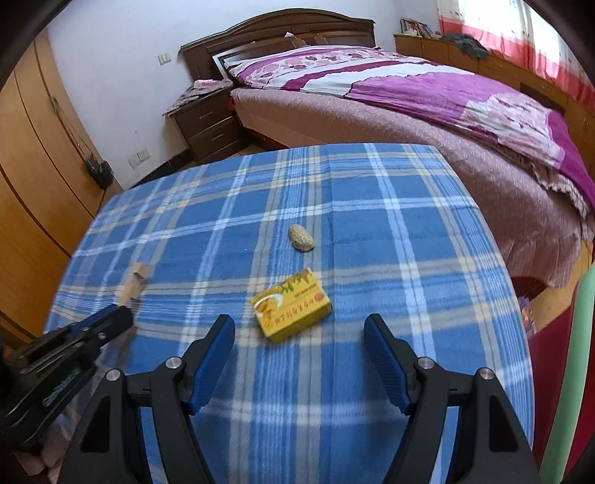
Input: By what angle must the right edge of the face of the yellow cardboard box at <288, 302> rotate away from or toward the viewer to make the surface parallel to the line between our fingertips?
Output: turn it 10° away from the viewer
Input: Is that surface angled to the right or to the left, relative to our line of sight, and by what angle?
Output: 13° left
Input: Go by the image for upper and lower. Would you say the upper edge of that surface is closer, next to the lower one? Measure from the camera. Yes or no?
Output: no
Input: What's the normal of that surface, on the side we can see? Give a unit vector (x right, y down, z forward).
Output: x=-0.18, y=-0.60, z=-0.78
